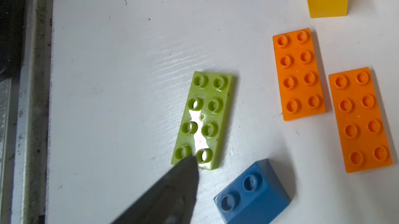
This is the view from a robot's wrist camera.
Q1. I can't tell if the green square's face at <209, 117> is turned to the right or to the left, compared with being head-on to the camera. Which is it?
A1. left

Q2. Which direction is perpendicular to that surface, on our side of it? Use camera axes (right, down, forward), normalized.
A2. [-0.42, -0.08, -0.91]

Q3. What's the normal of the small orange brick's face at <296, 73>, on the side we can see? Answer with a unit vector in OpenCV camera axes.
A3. [-0.46, -0.09, -0.89]

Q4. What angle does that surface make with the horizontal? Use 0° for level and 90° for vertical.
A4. 3 degrees

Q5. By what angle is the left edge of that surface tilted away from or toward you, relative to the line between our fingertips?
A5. away by 6 degrees

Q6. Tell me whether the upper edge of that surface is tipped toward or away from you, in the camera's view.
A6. away

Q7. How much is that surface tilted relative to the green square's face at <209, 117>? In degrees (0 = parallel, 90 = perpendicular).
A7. 3 degrees

